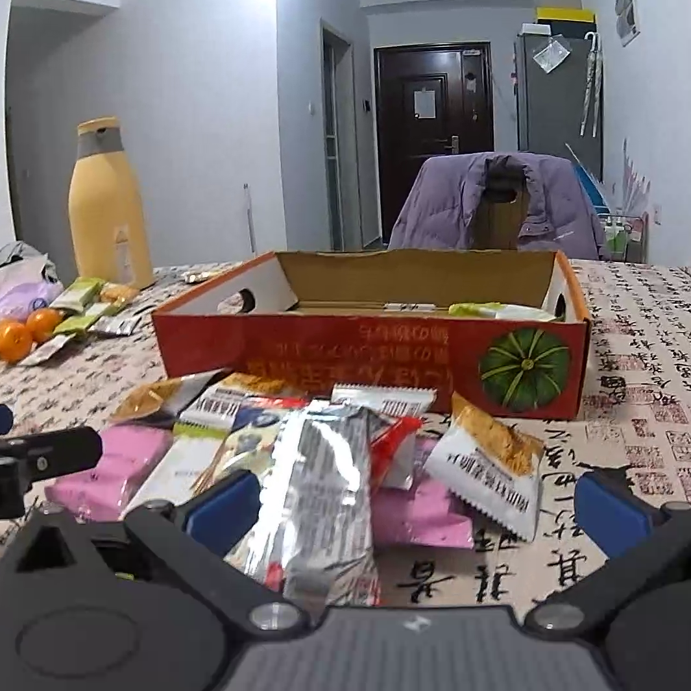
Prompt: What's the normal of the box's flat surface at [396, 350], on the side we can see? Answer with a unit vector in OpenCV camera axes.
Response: [-0.32, 0.43, -0.85]

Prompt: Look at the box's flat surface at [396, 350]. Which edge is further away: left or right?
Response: The left edge

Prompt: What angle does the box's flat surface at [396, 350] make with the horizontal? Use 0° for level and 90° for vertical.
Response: 87°

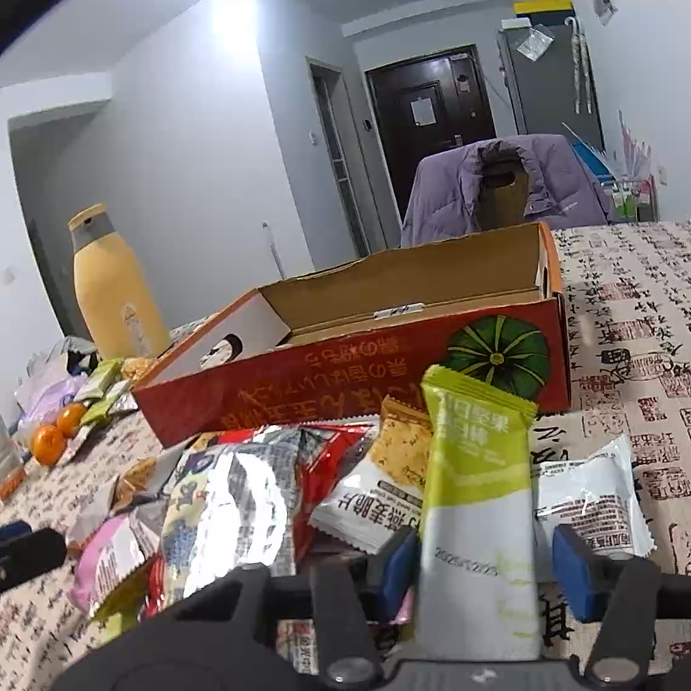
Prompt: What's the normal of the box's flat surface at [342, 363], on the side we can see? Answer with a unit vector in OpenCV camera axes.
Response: [-0.31, 0.48, -0.82]

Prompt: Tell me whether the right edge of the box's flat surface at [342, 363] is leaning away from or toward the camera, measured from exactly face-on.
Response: Toward the camera

